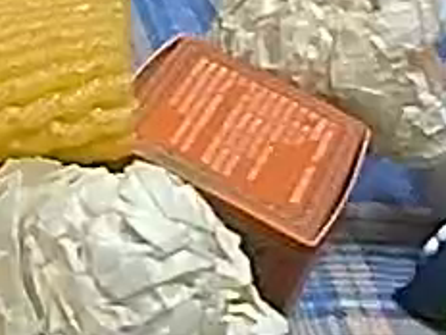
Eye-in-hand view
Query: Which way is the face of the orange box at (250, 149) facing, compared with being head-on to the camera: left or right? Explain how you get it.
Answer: Normal (right, down, forward): [0.31, -0.71, -0.63]
Result: right
